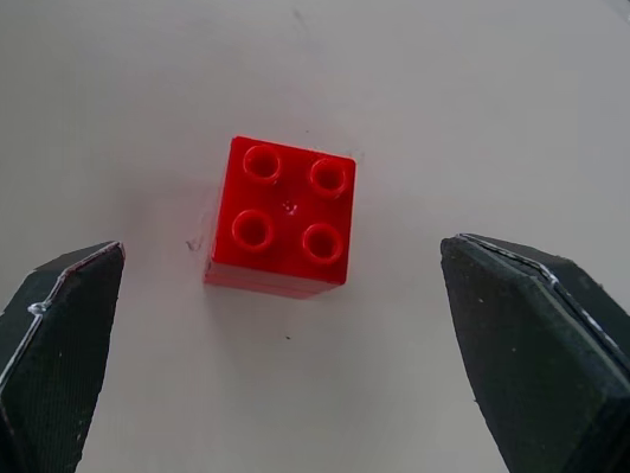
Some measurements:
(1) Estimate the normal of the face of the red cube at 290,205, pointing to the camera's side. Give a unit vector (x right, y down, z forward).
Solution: (0.25, -0.22, -0.94)
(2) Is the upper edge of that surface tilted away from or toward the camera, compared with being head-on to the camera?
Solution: away
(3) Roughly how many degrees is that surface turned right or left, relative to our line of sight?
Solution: 12° right
